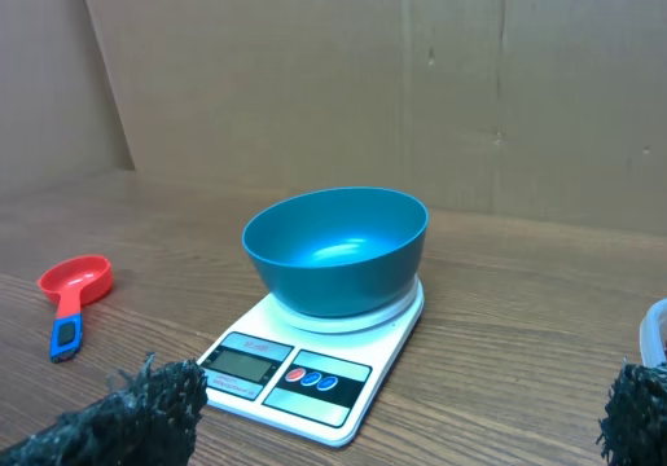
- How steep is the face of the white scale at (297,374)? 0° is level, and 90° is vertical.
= 7 degrees.
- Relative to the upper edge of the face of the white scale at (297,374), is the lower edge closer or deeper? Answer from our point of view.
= Closer.
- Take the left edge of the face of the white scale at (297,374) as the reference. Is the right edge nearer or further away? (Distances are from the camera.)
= Nearer.
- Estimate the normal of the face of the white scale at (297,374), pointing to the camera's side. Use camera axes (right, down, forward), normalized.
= (-0.17, -0.84, -0.51)
